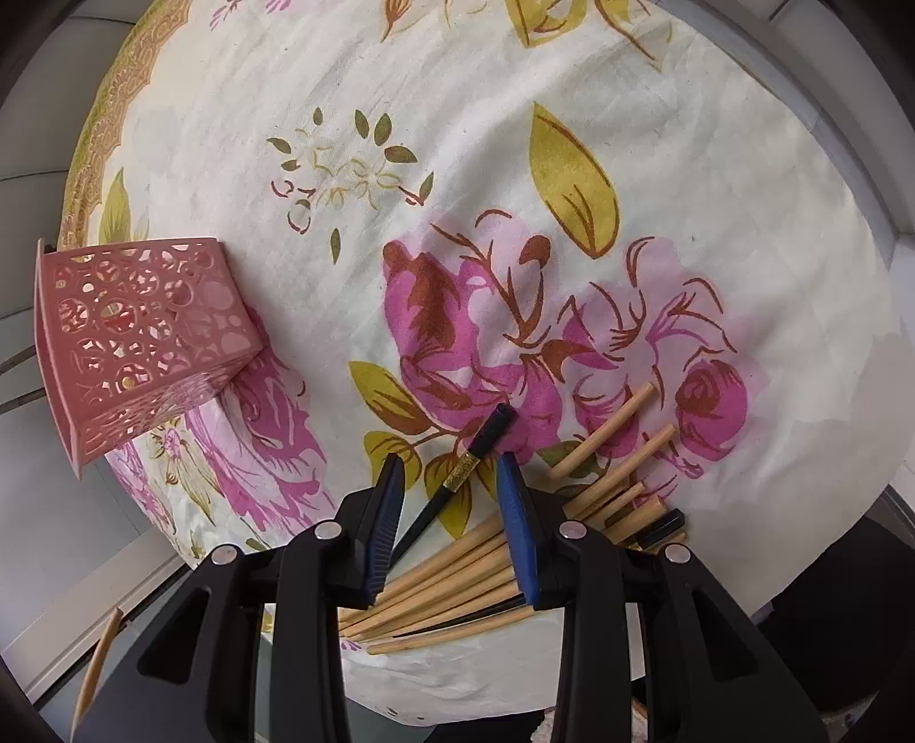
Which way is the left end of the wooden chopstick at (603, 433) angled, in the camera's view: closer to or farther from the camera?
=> farther from the camera
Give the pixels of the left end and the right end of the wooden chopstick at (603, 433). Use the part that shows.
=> (550, 479) and (652, 384)
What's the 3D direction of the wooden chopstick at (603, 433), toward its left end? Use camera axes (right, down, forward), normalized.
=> [-0.62, 0.71, 0.35]
